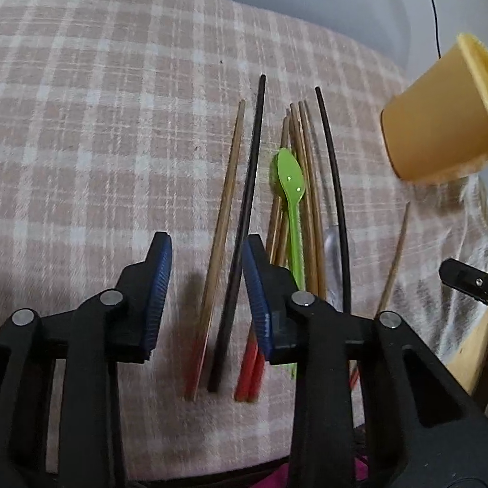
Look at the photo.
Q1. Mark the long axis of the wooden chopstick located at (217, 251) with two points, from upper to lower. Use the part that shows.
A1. (242, 99) and (187, 400)

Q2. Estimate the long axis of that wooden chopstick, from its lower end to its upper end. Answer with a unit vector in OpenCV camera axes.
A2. x=0.15, y=-0.97, z=0.17

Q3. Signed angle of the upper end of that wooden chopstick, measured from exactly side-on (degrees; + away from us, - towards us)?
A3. 10

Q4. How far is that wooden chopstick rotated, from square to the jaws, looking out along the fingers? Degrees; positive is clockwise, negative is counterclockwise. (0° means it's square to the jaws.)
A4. 13

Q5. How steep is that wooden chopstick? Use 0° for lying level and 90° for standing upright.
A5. 1°

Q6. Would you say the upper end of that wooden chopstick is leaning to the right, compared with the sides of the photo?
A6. Yes

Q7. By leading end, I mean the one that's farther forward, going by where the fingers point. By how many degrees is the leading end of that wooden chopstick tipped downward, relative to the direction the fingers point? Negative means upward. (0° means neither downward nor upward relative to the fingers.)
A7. -51

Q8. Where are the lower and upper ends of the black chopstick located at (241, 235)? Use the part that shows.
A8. (211, 392) and (262, 74)

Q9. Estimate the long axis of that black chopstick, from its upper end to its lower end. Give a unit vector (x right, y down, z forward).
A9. x=-0.15, y=0.98, z=-0.14

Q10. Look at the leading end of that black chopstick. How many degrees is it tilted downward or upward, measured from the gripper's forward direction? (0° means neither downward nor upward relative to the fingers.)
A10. Up by 53°

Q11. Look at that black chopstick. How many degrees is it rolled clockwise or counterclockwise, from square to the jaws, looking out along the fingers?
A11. CW by 13°

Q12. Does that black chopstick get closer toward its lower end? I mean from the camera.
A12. Yes

